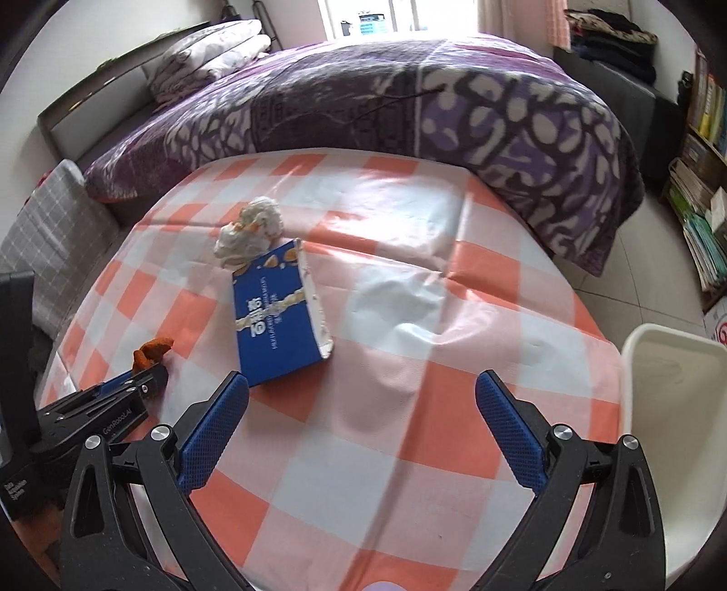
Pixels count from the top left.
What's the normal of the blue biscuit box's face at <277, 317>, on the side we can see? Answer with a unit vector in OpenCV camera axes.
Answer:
(-0.24, -0.45, -0.86)
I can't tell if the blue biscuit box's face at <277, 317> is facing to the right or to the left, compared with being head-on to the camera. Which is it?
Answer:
To the left.
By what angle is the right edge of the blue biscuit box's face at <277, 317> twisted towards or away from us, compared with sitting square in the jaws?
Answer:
Towards us by 14 deg.
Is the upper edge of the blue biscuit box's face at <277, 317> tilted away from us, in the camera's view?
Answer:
Yep.
